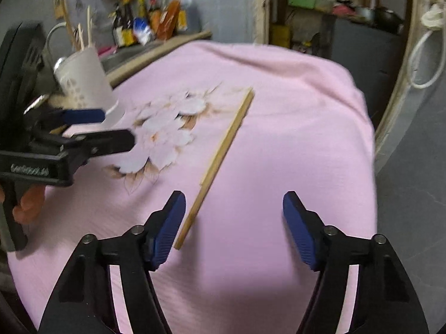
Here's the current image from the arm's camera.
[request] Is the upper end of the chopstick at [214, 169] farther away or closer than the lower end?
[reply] Farther away.
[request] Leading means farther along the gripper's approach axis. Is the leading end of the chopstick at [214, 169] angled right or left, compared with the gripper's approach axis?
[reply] Right.
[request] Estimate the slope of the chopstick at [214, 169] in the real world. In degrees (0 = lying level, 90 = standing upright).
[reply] 0 degrees.
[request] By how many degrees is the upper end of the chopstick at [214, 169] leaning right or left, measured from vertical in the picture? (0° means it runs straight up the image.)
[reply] Right by 26 degrees.
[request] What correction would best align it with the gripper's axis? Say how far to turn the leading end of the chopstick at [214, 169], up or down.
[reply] Turn it down by 32 degrees.
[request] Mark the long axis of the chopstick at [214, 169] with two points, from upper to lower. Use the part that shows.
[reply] [253, 89] and [176, 249]
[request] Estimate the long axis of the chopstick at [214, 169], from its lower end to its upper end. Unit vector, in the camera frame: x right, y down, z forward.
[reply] [0.34, -0.76, 0.55]
